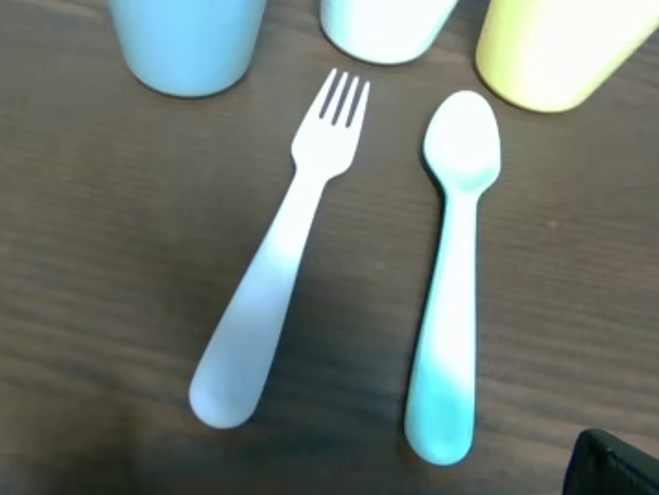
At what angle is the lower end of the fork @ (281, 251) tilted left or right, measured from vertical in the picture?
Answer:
Left by 22 degrees.
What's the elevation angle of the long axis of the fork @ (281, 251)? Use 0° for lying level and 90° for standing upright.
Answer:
1 degree.
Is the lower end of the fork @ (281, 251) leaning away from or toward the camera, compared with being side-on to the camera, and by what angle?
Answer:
Toward the camera by 36 degrees.
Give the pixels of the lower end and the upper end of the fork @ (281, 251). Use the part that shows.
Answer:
(210, 426) and (353, 76)
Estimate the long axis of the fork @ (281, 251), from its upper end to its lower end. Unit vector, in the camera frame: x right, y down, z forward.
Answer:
[-0.27, 0.78, -0.57]
